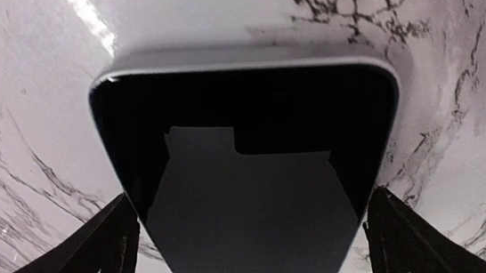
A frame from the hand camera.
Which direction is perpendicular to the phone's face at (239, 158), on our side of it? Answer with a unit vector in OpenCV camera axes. (0.00, 0.68, -0.74)
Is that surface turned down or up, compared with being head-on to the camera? down
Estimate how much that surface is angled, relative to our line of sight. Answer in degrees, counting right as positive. 0
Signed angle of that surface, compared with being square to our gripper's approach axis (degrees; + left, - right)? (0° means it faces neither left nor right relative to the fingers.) -1
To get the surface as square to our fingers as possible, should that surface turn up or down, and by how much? turn it up by 2 degrees
